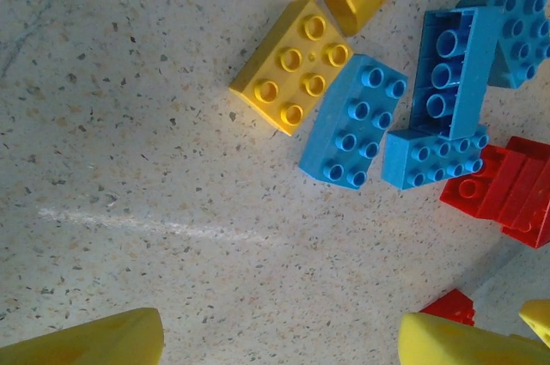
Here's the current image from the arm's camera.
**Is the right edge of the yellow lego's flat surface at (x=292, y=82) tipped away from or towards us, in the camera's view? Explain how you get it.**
Normal (right, down, forward): (0.37, 0.33, -0.87)
Result: Away

